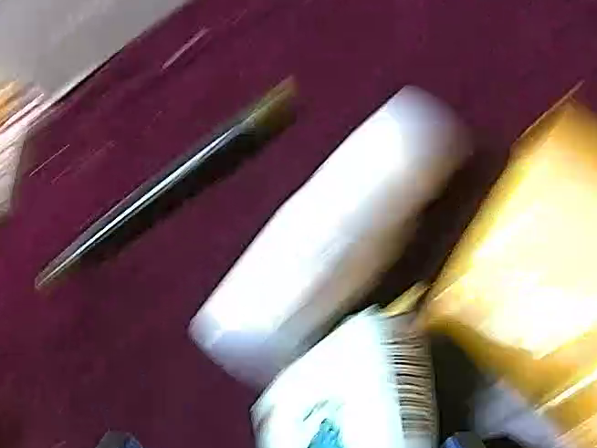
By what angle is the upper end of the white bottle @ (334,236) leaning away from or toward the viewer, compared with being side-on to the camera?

2 degrees away

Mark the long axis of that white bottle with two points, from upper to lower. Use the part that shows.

(446,105) and (222,369)

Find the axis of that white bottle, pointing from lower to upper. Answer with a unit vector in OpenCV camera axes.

(0.64, -0.76, 0.00)

